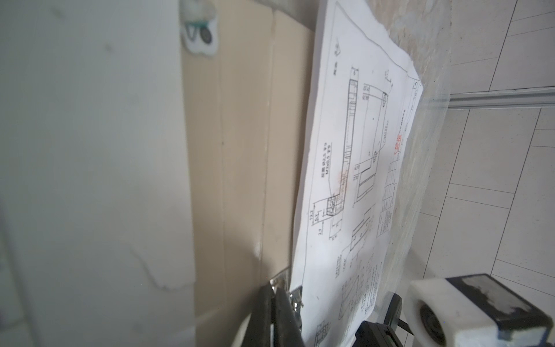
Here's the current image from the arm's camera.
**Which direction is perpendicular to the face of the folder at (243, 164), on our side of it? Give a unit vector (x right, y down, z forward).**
[0.71, 0.19, -0.68]

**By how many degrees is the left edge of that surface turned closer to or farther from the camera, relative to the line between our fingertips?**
closer by 42 degrees

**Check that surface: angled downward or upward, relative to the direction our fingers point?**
up

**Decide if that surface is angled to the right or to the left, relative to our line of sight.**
right

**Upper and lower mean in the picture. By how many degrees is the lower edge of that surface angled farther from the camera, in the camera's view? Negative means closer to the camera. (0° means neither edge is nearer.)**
11

